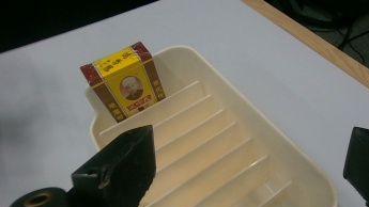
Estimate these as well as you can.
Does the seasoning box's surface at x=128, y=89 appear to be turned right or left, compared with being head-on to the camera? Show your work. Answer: Normal (right, down, forward): x=0.52, y=0.64, z=-0.57
Result: right
